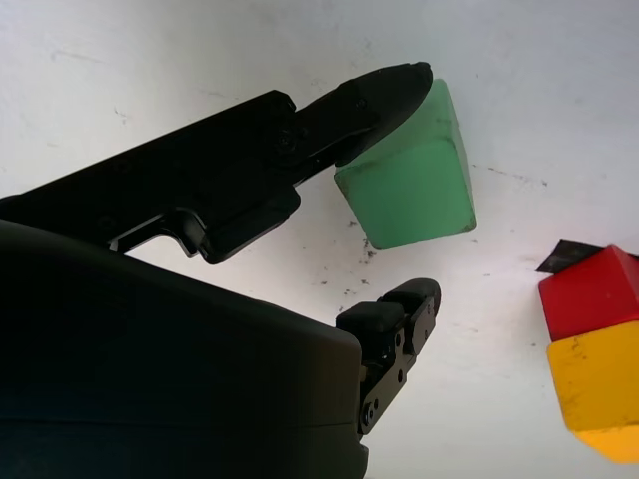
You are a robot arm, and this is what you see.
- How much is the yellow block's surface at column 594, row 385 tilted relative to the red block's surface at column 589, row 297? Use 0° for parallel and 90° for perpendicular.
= 8 deg.
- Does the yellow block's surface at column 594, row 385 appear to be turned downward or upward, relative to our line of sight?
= Upward.
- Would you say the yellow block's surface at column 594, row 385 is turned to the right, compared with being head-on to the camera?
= No.
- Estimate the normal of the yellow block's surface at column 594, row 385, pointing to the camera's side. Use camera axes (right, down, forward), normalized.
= (-0.77, -0.53, -0.36)
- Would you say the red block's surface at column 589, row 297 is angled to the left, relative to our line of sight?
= Yes.
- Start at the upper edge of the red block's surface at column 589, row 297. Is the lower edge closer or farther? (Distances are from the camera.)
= Closer.
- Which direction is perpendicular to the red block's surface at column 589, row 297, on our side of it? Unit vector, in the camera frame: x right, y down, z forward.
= (-0.83, -0.51, -0.23)
